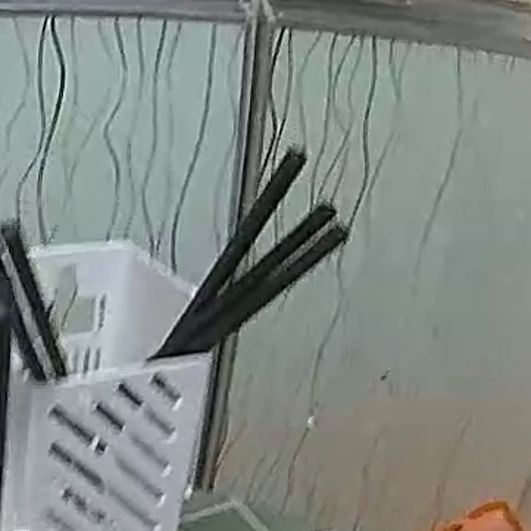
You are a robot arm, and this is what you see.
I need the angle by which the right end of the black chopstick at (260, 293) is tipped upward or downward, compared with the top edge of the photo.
Up by 38°.
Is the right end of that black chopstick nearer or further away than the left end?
Nearer.
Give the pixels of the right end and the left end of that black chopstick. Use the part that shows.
(346, 225) and (173, 360)
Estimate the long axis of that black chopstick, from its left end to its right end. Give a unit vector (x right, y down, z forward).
[0.74, -0.58, -0.33]
